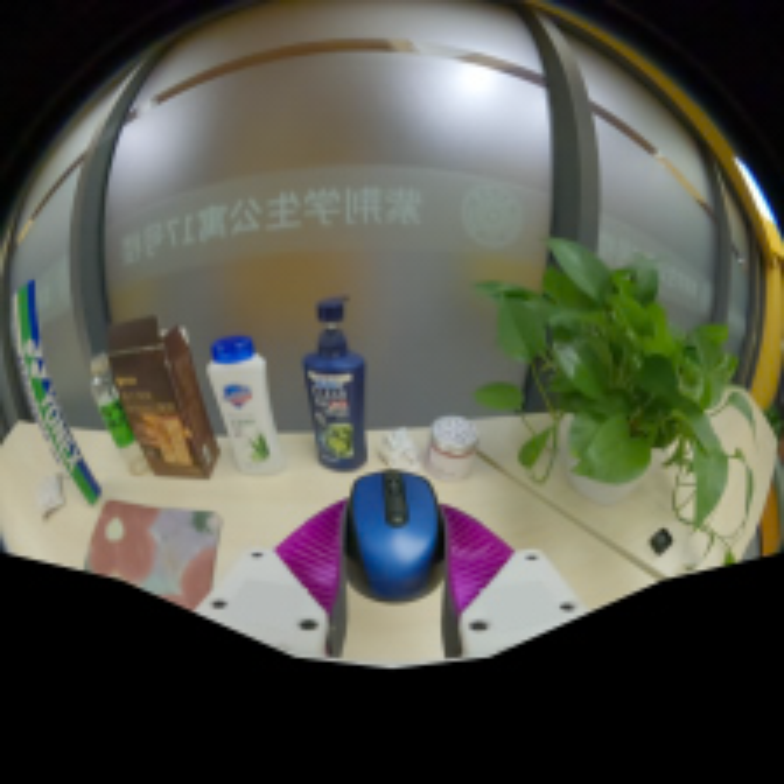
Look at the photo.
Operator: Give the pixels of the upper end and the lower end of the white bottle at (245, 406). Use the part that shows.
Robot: (229, 336) and (265, 474)
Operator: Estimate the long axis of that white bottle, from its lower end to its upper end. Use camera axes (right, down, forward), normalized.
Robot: [-0.01, -0.88, -0.47]
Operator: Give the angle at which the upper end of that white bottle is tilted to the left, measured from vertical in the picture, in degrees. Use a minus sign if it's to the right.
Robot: 15
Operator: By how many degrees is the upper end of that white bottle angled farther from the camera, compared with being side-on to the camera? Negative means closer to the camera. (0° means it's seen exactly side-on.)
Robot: -29
